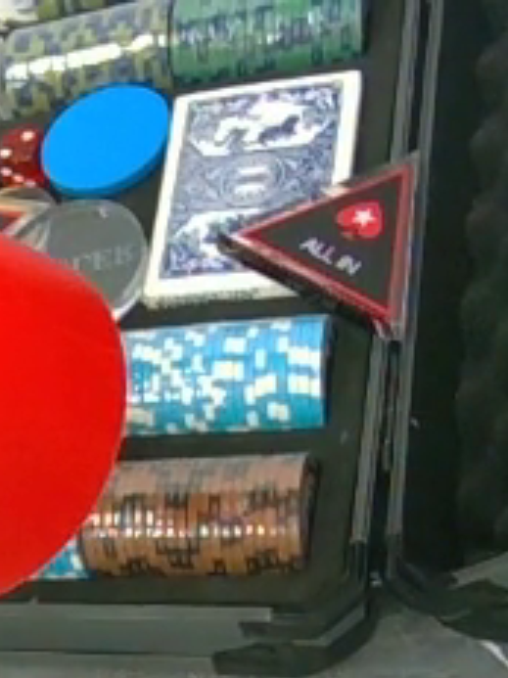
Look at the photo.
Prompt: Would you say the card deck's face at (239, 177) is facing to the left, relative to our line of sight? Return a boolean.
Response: true

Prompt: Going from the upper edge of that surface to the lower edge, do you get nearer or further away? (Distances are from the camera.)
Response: nearer

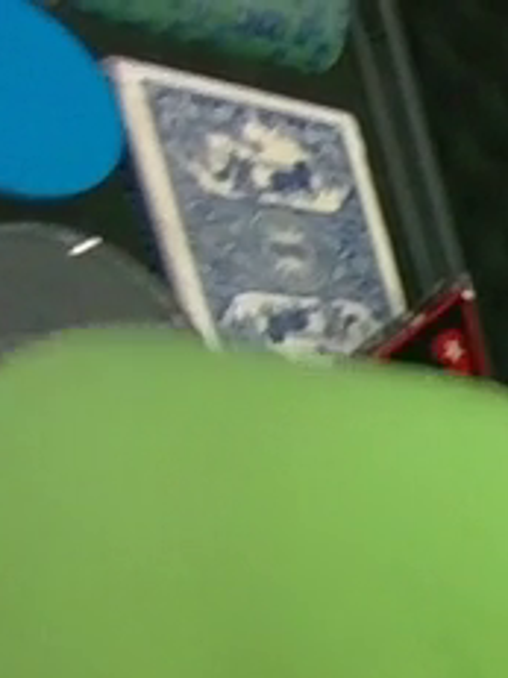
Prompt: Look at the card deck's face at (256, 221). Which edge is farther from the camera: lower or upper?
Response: the upper edge

